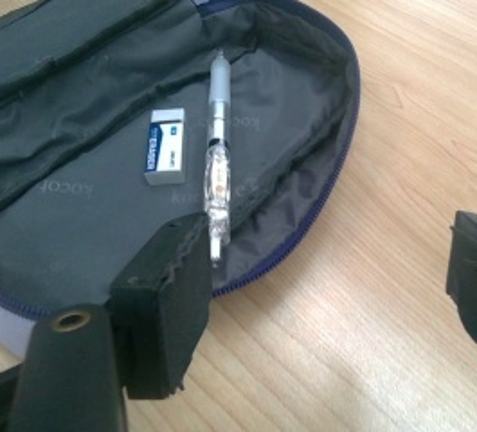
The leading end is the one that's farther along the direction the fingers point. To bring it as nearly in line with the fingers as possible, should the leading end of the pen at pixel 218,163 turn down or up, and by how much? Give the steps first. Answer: Ends: upper 219,51; lower 218,269
Axis, lower to upper (right, down, forward): x=-0.02, y=-0.85, z=0.52
Fingers: x=0.13, y=-0.30, z=0.95
Result: turn it 42 deg down
